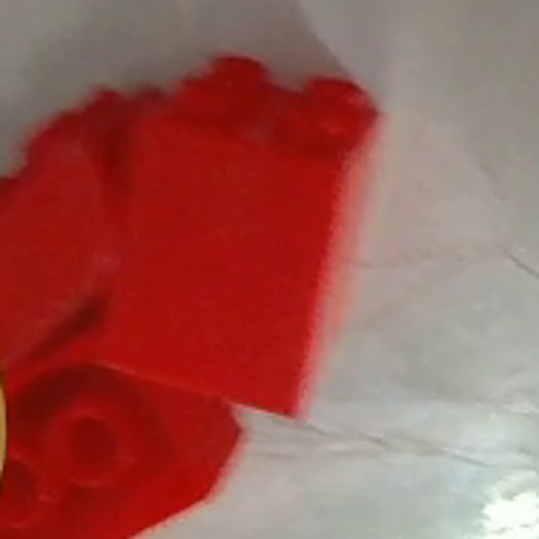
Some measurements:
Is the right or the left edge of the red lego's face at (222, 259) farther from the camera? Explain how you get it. Normal (right, down, forward): (-0.24, 0.36, -0.90)
Result: the left edge
